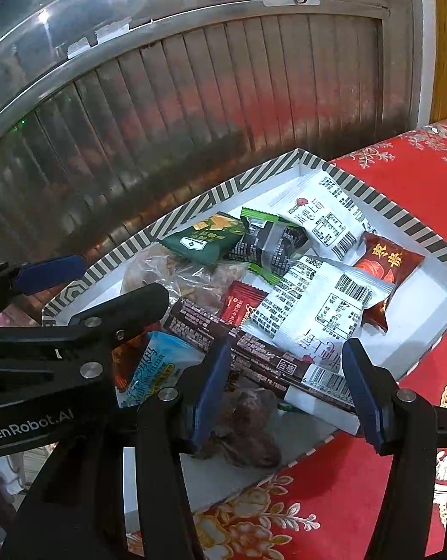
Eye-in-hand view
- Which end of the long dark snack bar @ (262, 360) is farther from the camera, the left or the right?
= Left.
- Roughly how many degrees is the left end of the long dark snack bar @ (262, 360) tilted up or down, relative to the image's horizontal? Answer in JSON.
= {"direction": "up", "degrees": 26}
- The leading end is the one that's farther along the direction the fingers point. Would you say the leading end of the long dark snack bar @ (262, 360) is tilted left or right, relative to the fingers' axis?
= Left.
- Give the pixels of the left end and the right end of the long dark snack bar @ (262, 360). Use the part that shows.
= (170, 310) and (358, 403)
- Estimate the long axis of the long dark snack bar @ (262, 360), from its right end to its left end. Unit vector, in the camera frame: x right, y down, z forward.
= [-0.73, -0.28, 0.62]
